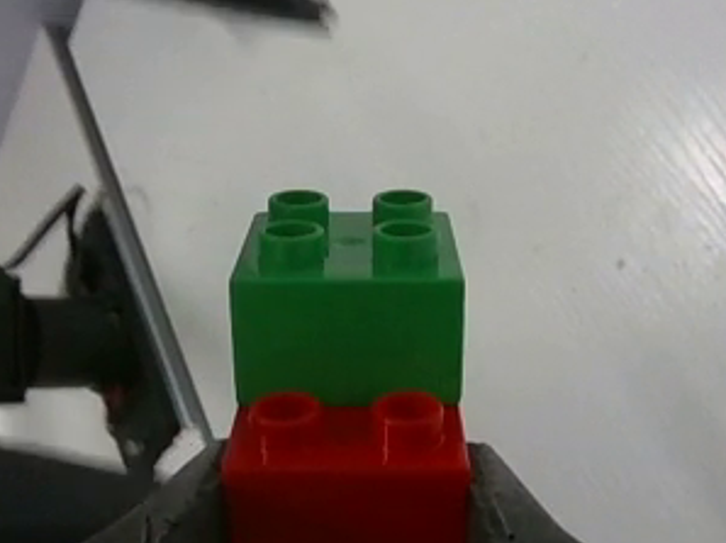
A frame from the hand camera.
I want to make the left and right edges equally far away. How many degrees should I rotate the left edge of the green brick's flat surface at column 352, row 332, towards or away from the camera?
turn it 1 degree towards the camera
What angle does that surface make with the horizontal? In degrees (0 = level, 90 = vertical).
56 degrees
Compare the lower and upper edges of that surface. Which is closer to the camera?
the upper edge
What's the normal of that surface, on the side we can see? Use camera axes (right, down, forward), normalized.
(0.00, 0.34, -0.94)
